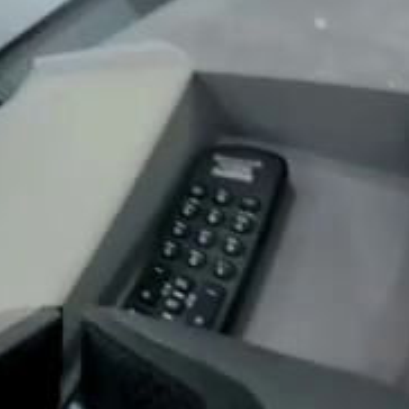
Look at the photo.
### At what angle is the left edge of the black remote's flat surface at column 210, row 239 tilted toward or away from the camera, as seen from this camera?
12° away

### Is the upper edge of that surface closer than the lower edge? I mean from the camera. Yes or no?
no

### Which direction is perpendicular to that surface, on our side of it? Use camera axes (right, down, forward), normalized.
[-0.21, -0.43, -0.88]

